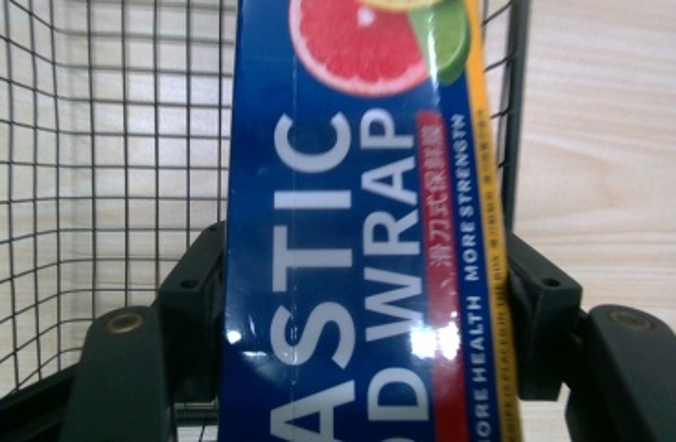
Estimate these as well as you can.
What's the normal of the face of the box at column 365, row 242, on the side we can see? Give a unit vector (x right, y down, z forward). (0.08, -0.14, -0.99)
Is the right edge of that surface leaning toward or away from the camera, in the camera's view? away
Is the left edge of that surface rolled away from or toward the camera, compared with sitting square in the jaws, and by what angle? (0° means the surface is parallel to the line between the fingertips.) toward by 1 deg
